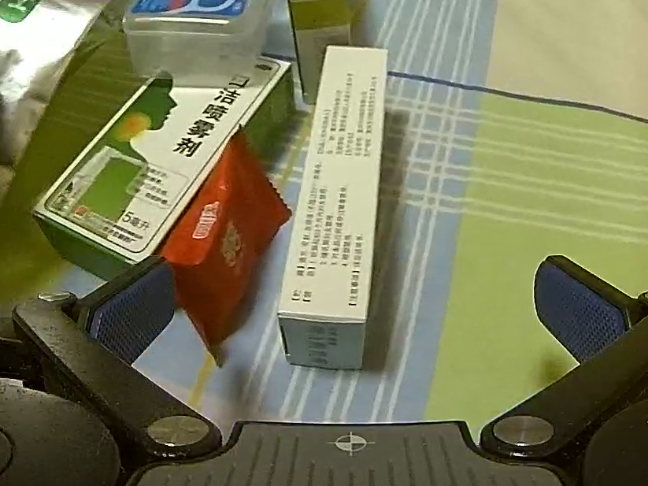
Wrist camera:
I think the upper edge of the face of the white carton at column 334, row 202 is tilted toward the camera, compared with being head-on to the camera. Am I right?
no

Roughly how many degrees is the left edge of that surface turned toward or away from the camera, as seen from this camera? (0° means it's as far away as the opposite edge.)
away from the camera by 3°

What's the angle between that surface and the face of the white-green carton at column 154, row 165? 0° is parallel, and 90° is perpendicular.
1°

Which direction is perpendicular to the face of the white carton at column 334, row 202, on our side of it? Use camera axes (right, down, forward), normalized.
x=-0.05, y=-0.55, z=-0.84

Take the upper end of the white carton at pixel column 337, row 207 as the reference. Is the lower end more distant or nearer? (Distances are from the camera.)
nearer

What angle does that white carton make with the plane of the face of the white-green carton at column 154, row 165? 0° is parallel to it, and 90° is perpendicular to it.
1°

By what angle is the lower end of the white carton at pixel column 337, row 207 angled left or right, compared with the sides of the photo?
left by 6°

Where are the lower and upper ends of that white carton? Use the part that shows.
column 319, row 367 and column 355, row 46

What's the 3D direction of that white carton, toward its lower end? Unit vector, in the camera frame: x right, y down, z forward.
x=-0.10, y=0.84, z=-0.53

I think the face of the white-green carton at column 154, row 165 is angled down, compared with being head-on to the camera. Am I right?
no

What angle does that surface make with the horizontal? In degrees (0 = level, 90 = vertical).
2°

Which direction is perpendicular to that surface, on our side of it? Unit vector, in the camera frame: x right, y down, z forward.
x=-0.03, y=-0.55, z=-0.83

